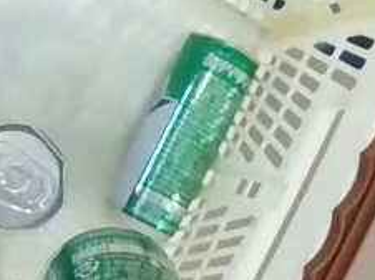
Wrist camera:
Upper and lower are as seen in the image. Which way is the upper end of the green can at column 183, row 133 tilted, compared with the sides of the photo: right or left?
Right.
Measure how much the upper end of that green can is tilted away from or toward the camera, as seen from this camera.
Away by 11 degrees.
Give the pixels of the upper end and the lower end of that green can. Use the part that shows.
column 225, row 42 and column 142, row 223
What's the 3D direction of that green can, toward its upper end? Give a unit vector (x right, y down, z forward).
[0.41, -0.90, 0.17]
